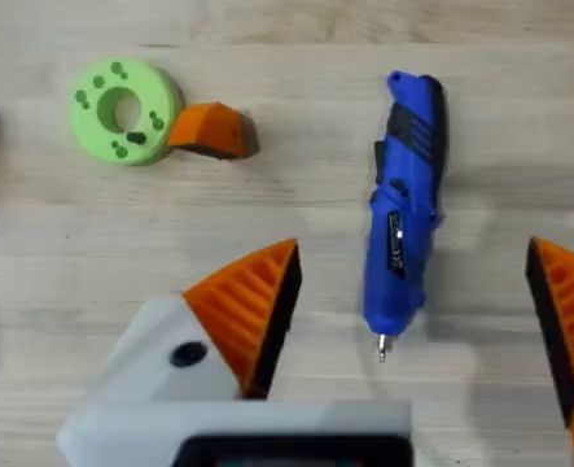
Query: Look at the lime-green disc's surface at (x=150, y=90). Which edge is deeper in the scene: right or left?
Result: Left.
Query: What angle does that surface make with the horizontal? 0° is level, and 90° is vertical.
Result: 1°.
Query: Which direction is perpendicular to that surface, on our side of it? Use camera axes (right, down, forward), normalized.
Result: [-0.29, 0.04, -0.96]
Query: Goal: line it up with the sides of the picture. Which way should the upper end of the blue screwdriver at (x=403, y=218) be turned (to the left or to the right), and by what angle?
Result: Turn it 9° left.
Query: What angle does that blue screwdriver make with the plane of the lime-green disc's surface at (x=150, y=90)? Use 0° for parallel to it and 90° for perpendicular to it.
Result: 3°.
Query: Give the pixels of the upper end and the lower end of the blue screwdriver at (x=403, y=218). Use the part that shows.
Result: (x=425, y=75) and (x=381, y=361)
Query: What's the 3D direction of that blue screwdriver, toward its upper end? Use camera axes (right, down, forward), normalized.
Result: [0.15, -0.99, -0.03]
